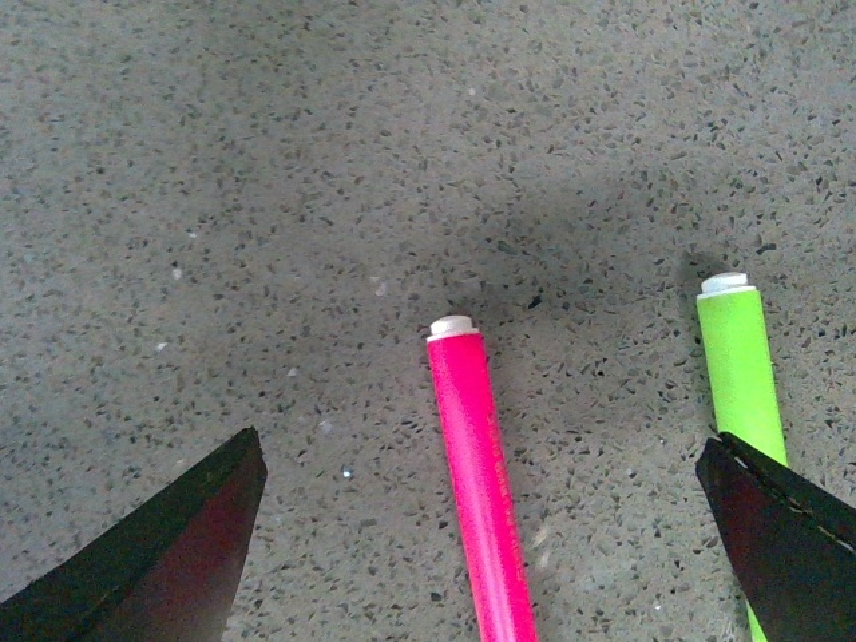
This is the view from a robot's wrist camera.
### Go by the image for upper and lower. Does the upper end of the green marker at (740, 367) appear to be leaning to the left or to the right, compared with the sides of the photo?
to the left

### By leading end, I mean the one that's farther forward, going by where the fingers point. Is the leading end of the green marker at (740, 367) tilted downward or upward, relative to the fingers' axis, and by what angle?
upward by 54°

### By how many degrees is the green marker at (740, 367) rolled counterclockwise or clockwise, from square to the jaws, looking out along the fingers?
counterclockwise by 11°

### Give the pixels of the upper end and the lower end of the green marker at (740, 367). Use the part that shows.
(720, 274) and (760, 465)

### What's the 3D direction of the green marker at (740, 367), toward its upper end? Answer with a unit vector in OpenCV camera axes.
(-0.14, -0.98, 0.12)

